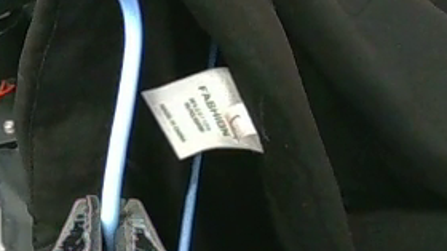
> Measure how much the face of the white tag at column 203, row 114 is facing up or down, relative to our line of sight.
19 degrees down
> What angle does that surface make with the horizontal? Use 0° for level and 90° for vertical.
61 degrees
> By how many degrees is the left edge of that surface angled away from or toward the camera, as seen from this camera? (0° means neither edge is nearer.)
1 degree toward
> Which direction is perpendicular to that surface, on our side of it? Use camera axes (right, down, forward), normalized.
[0.05, 0.34, -0.94]
